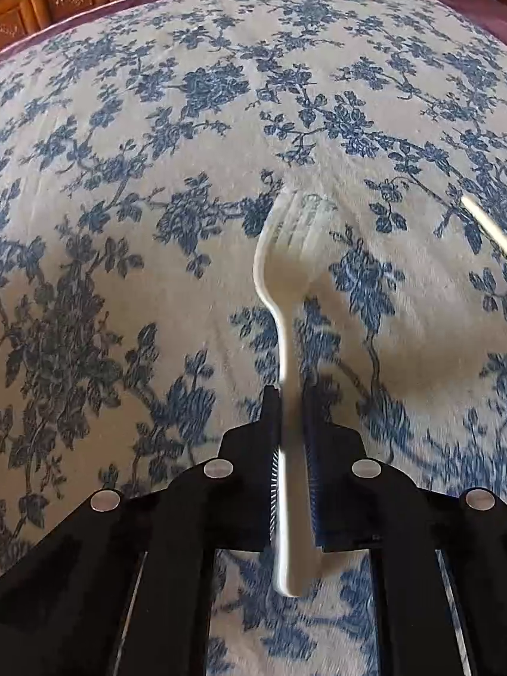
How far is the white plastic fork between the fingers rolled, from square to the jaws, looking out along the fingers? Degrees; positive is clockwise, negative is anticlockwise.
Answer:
-3
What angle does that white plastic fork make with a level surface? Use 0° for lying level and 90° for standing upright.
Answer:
4 degrees
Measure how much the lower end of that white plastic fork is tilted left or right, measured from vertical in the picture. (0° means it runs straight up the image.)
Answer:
2 degrees right
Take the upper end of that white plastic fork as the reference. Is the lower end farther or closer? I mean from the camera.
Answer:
closer
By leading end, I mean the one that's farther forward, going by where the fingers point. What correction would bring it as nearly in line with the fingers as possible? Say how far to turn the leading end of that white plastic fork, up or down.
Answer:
turn it 46 degrees down
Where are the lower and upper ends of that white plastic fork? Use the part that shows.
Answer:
299,596 and 281,188
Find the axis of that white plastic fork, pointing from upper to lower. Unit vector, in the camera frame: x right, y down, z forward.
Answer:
(0.00, 0.91, -0.41)
